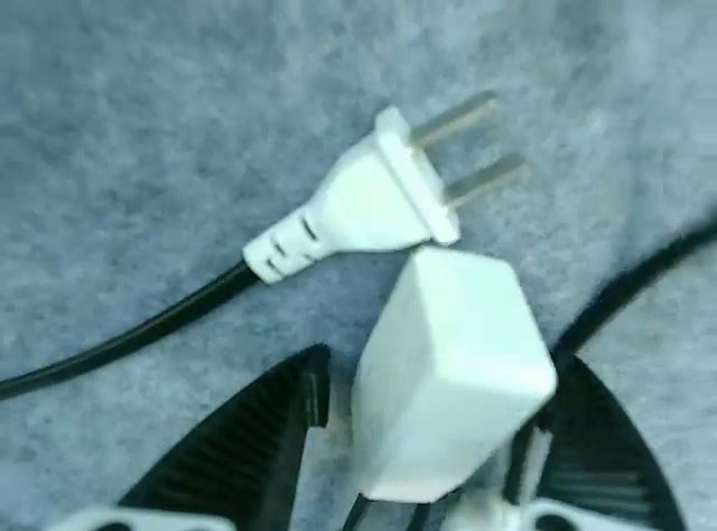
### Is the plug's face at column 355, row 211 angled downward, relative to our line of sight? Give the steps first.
Normal (right, down, forward): (-0.07, 0.63, -0.78)
Result: yes

